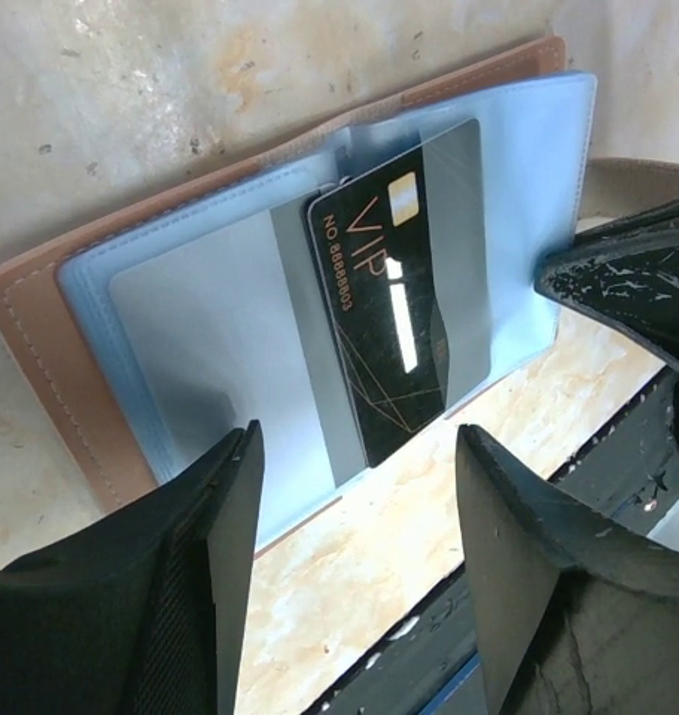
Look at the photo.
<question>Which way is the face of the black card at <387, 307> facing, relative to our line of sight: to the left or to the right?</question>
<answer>to the right</answer>
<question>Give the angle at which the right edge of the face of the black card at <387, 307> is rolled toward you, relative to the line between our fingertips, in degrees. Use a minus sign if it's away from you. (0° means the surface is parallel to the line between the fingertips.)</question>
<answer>-36</answer>
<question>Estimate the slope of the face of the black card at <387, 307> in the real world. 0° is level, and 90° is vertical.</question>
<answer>2 deg</answer>
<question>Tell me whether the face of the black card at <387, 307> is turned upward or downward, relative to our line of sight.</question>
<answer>downward</answer>
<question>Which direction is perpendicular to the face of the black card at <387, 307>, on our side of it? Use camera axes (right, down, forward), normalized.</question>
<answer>(0.56, 0.39, -0.73)</answer>
